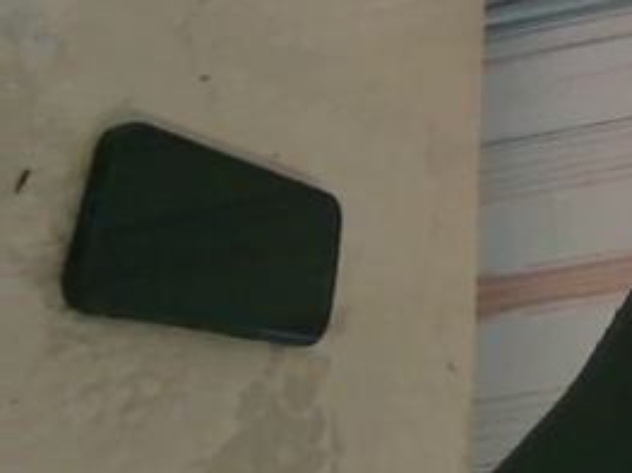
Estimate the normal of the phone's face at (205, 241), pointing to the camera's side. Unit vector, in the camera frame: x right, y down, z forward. [0.80, -0.08, -0.60]
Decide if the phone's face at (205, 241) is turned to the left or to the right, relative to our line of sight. To the right
